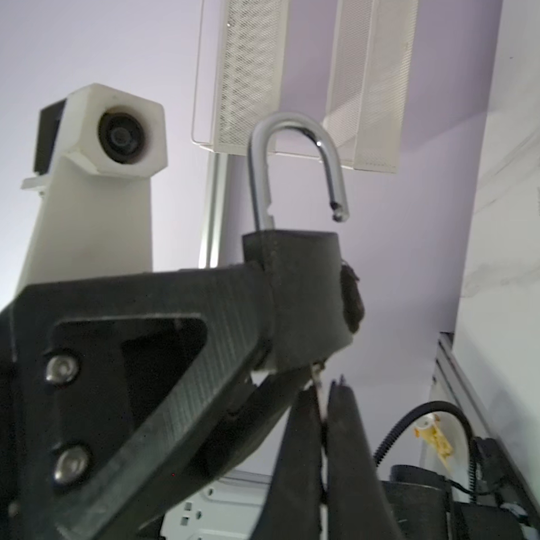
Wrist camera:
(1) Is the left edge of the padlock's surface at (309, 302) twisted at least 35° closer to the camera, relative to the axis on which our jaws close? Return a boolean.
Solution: True
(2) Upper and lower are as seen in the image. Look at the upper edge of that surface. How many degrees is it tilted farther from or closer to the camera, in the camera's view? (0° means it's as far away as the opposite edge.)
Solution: 4° farther
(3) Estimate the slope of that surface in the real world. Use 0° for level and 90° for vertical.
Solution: 40°
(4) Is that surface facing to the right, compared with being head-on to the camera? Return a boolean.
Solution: True
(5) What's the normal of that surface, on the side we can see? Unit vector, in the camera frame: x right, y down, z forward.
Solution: (0.71, -0.08, -0.70)
